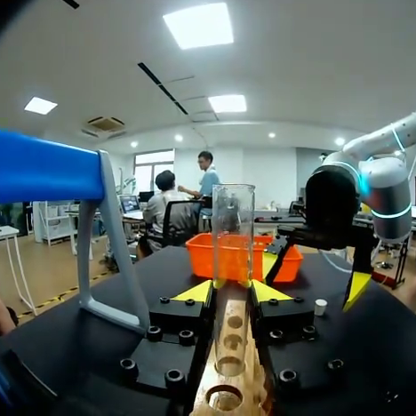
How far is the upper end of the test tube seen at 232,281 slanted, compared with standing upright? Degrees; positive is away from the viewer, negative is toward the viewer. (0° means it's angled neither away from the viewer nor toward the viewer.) 3
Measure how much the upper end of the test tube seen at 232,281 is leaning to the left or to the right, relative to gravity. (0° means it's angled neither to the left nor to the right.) 1 degree to the left.
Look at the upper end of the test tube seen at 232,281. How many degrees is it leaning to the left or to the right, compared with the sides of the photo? 1 degree to the right.
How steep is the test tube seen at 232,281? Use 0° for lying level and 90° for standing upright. 87 degrees.
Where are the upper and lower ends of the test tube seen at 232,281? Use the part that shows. 234,184 and 230,375
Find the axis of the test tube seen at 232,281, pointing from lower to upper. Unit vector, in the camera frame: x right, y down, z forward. (0.02, -1.00, 0.01)
